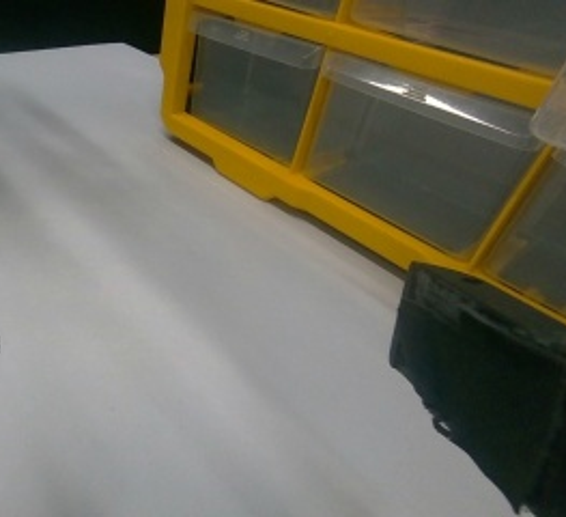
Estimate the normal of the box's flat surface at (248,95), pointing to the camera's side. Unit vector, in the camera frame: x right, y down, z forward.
x=-0.64, y=0.33, z=-0.69
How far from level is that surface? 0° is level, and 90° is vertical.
88°
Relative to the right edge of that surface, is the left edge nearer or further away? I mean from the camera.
further away
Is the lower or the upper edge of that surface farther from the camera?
the lower edge
